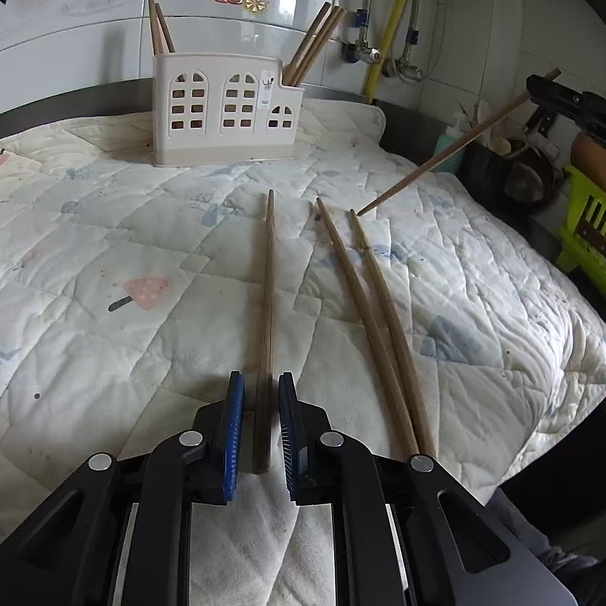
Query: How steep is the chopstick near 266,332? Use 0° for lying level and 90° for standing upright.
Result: 0 degrees
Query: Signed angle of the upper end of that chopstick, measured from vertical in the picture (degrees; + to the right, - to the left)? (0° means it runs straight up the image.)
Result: 2
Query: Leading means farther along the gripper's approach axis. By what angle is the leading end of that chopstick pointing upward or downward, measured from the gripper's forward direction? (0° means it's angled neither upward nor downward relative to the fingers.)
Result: up by 29 degrees
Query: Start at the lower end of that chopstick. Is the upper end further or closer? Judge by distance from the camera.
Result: further
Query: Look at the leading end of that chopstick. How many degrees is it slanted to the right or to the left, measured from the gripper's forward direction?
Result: right by 3 degrees
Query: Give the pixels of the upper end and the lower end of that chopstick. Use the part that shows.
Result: 271,189 and 261,473
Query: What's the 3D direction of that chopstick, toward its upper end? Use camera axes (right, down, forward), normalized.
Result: (-0.06, -0.69, 0.72)
